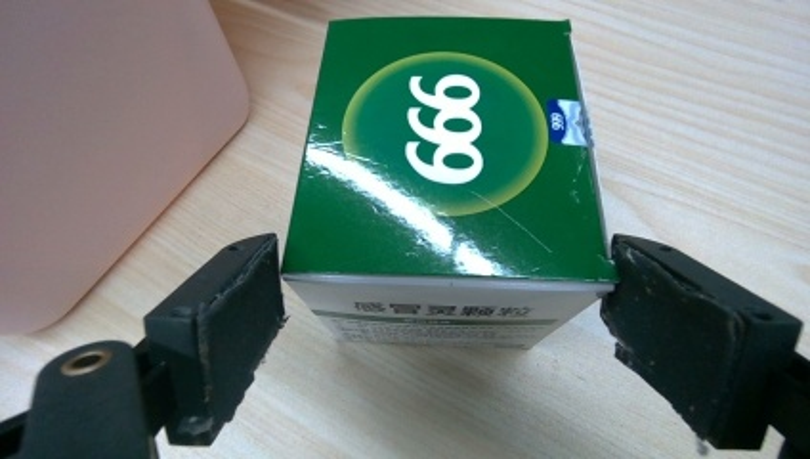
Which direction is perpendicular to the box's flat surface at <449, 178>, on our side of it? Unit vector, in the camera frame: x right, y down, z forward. (-0.04, -0.41, -0.91)
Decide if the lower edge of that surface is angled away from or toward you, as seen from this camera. Toward me
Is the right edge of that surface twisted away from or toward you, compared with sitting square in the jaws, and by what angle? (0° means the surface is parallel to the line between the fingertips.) 3° toward me
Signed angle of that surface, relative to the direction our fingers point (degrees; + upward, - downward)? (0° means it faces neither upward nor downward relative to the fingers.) 42
